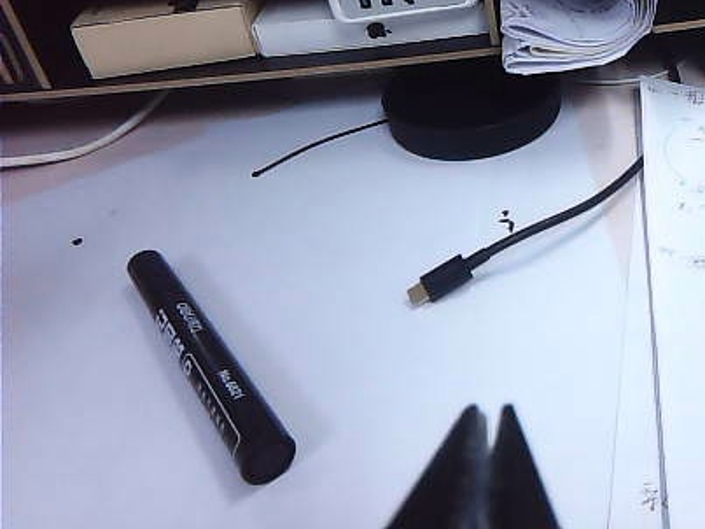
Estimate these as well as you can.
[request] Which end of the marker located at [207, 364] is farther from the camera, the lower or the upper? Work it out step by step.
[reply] Ends: upper [137, 253]; lower [278, 475]
Axis, lower to upper (right, down, forward): [-0.46, -0.45, 0.76]
Result: upper
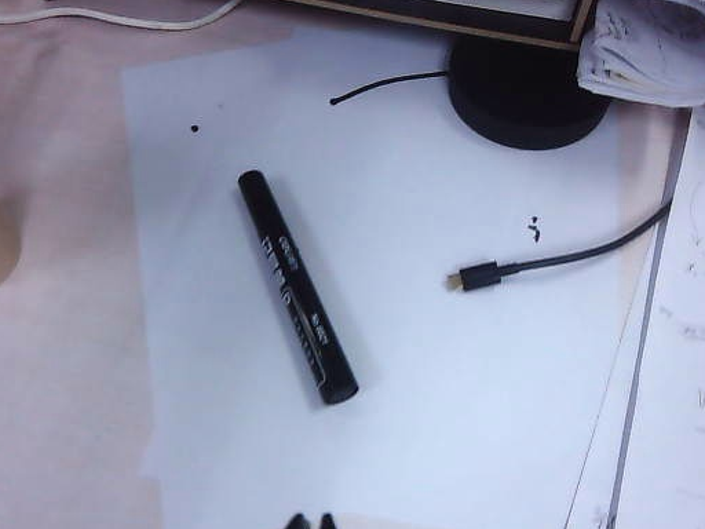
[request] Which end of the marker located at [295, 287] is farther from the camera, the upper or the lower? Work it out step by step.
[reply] Ends: upper [247, 171]; lower [342, 401]
Axis, lower to upper (right, down, forward): [-0.37, -0.78, 0.51]
Result: upper
